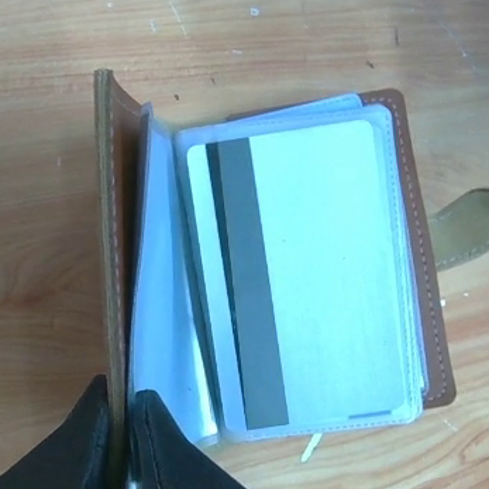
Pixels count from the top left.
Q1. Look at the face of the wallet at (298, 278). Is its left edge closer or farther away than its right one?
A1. Closer

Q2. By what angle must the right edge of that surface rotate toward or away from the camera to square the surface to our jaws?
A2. Turn it 2 deg away from the camera

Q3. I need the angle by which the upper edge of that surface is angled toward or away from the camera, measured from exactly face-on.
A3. 1 deg away from the camera

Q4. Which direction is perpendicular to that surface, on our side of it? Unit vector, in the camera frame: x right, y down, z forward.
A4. x=0.13, y=-0.08, z=-0.99

